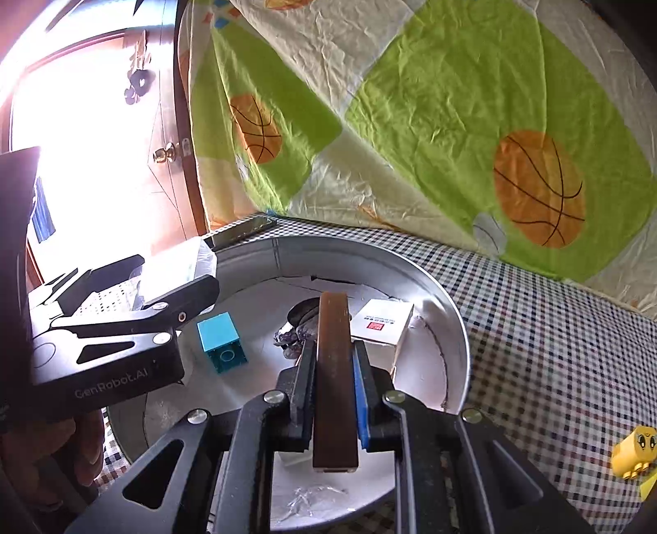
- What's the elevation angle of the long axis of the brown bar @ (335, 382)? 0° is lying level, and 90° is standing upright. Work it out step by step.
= Ends: upper (334, 292); lower (336, 471)
Axis, lower to upper (right, down, forward): (0.01, -0.60, 0.80)
Up: (-0.04, -0.86, -0.50)
Result: 7°
